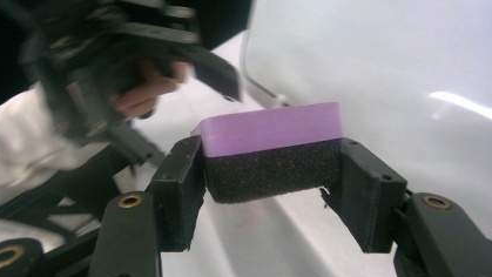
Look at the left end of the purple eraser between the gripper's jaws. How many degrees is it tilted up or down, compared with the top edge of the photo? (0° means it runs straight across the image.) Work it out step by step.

Ends: left (193, 142); right (340, 120)
Result: 9° down

